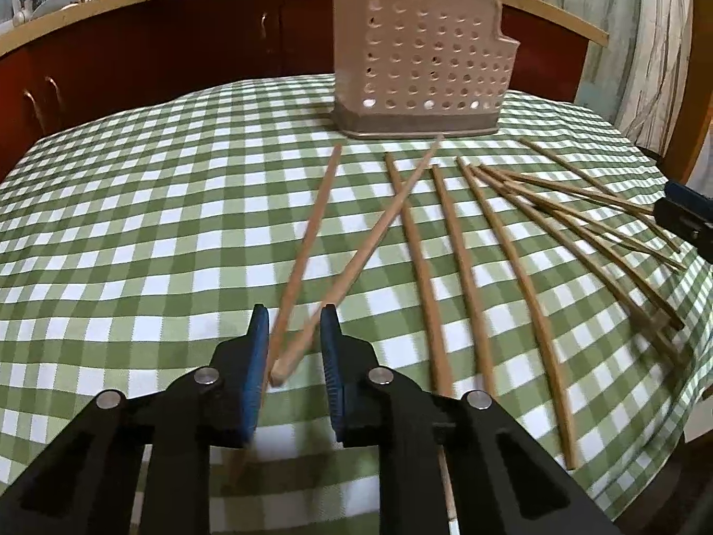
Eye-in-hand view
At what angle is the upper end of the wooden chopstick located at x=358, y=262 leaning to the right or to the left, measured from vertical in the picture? To the right by 35°
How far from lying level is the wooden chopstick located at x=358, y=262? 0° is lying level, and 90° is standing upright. 0°
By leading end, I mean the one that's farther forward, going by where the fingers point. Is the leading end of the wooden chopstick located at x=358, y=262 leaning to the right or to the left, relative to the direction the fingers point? To the right
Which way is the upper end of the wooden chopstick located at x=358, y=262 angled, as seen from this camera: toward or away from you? Away from me
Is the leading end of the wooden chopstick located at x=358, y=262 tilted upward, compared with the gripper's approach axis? Yes
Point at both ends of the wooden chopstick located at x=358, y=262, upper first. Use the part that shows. x=439, y=136 and x=268, y=382
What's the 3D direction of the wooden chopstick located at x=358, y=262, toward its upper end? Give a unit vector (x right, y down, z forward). (0.45, -0.65, 0.61)
